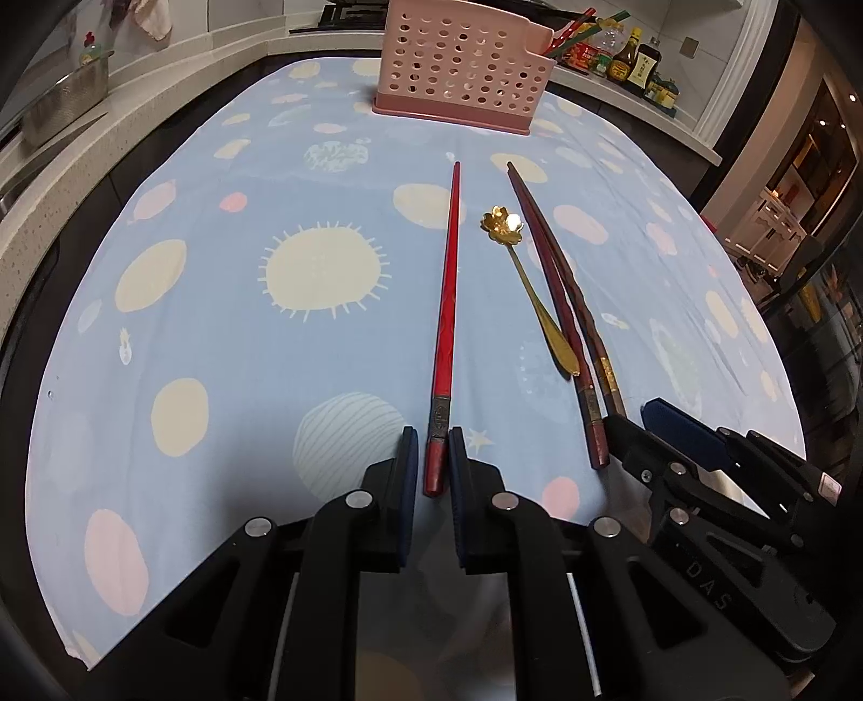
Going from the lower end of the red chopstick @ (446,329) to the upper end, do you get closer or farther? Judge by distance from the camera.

Farther.

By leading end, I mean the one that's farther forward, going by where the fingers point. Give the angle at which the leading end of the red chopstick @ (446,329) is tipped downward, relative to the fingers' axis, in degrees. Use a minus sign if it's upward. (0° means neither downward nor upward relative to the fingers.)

-43

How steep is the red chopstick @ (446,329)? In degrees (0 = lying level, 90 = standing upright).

1°.

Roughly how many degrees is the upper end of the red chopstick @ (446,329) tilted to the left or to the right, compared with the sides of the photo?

4° right.

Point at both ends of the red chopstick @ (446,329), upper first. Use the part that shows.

(457,161) and (432,497)

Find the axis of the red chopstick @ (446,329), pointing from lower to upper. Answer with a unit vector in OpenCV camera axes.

x=0.08, y=-0.85, z=0.53

